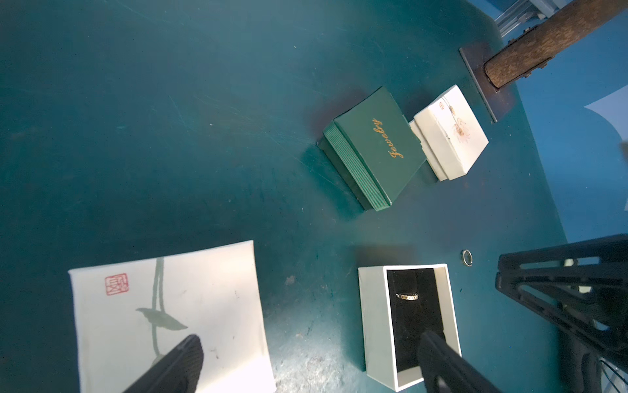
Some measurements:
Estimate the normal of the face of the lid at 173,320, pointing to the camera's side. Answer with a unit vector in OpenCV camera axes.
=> [0.46, -0.24, -0.85]
